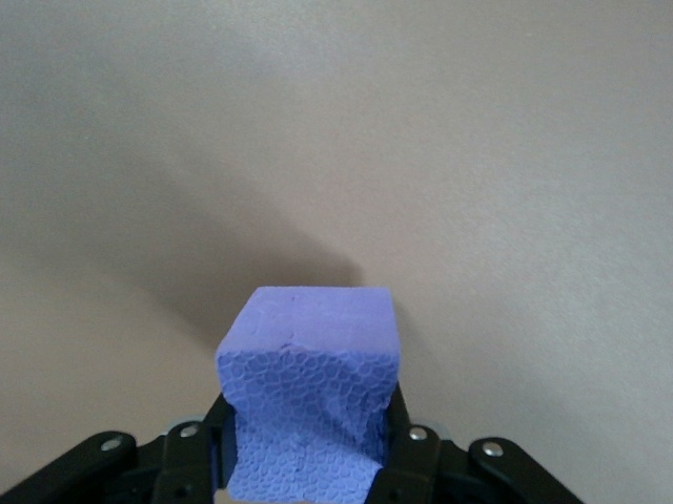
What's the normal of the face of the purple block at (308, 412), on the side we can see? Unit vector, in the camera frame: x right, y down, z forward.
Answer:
x=-0.01, y=0.25, z=-0.97
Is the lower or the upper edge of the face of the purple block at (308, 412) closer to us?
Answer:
upper
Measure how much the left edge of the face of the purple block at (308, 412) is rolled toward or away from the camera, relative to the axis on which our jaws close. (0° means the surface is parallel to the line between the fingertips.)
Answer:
0 degrees
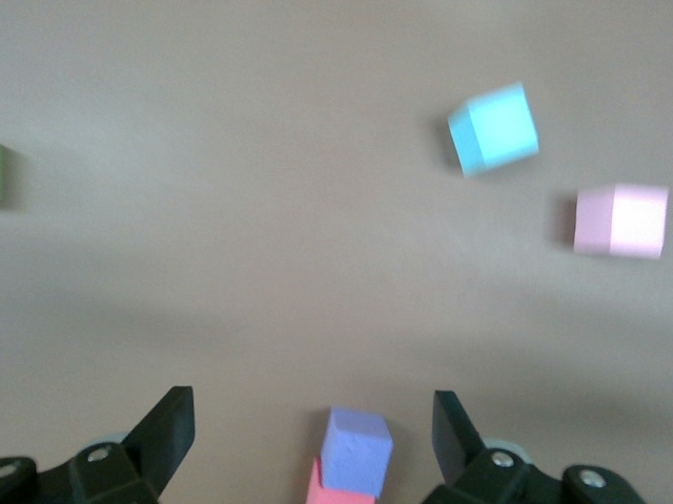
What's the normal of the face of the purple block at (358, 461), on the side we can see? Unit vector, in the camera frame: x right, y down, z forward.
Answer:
x=0.09, y=0.05, z=-0.99
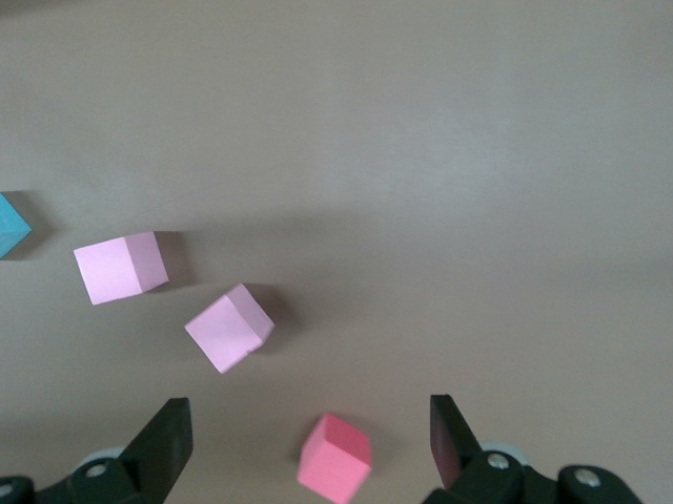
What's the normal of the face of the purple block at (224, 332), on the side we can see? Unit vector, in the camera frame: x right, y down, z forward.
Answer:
x=-0.09, y=0.12, z=-0.99
